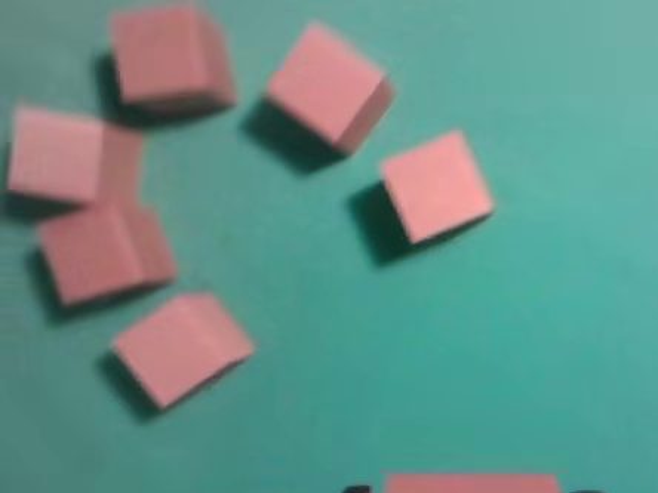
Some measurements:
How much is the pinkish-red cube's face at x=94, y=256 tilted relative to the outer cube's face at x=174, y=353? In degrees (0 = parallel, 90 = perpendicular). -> 1 deg.
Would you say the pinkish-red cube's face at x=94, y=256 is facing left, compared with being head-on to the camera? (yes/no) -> Yes.
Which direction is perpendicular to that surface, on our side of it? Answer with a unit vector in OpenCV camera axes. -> [-0.24, -0.03, -0.97]
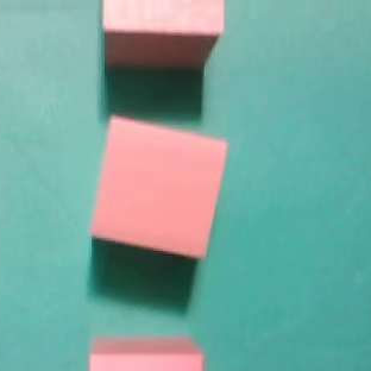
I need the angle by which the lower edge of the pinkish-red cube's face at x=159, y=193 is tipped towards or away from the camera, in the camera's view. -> 0 deg.
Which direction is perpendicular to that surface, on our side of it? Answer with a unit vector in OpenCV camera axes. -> [0.12, -0.02, -0.99]
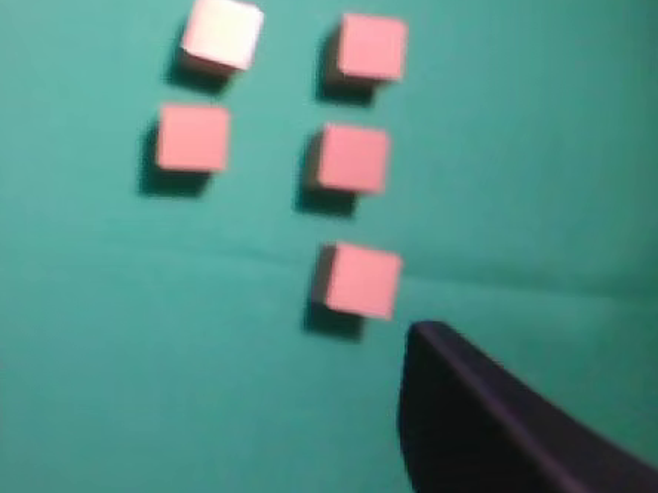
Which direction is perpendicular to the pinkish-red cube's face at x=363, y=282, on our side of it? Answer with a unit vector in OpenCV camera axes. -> [0.29, 0.01, -0.96]
